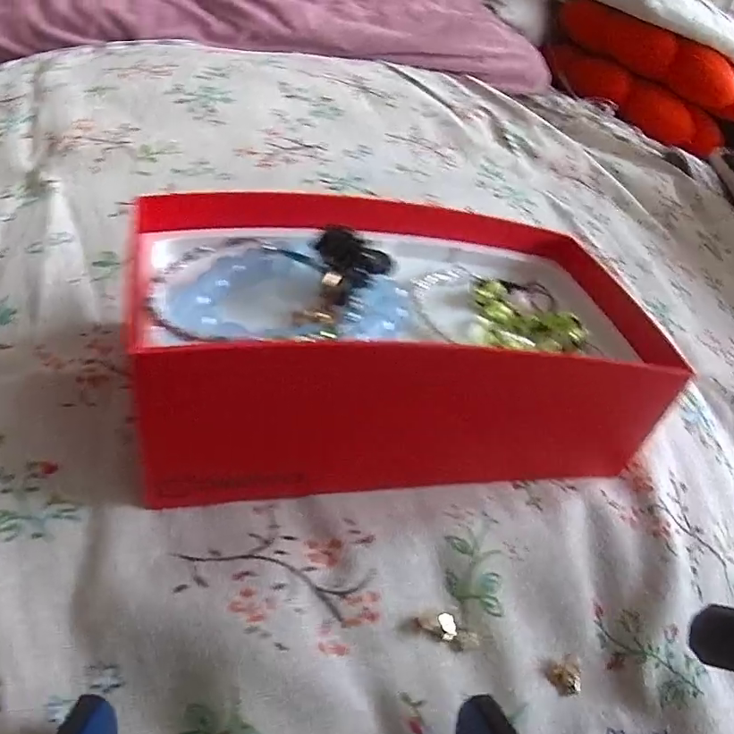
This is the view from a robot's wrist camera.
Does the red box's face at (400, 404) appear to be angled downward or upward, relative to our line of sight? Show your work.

Normal (right, down, forward): [0.27, 0.62, -0.74]
Result: Down

